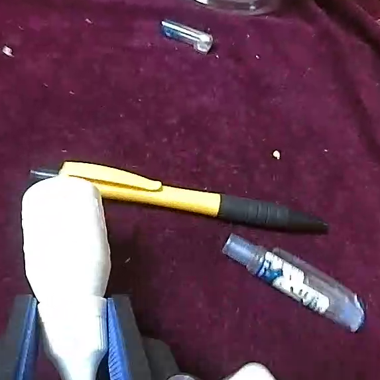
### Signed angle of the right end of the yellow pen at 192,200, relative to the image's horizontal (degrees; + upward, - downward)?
-12

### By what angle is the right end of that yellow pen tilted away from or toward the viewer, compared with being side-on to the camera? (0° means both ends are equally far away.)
8° away from the viewer

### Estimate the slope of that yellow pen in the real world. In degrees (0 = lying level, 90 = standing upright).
1°

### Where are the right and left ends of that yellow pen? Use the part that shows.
326,230 and 56,172

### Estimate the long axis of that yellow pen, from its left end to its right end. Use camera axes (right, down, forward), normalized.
x=0.97, y=0.20, z=0.11

